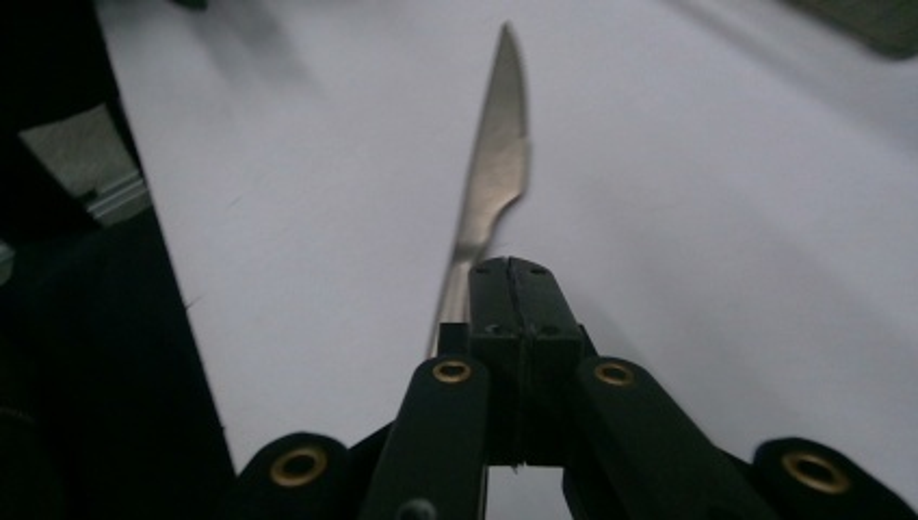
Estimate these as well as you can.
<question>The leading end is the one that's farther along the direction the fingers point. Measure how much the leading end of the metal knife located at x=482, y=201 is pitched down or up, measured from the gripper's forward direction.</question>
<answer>Up by 47 deg.</answer>
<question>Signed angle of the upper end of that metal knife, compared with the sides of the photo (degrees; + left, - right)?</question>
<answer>-15</answer>
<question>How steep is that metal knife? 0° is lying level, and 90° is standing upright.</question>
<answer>0 deg.</answer>
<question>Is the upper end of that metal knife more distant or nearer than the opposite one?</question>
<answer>More distant.</answer>
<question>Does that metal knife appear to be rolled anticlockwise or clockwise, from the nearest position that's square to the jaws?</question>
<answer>Clockwise.</answer>
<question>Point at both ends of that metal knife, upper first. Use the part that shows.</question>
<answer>x=528, y=29 and x=440, y=358</answer>
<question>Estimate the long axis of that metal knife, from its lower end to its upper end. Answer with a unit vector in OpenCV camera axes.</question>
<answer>x=0.24, y=-0.87, z=0.42</answer>
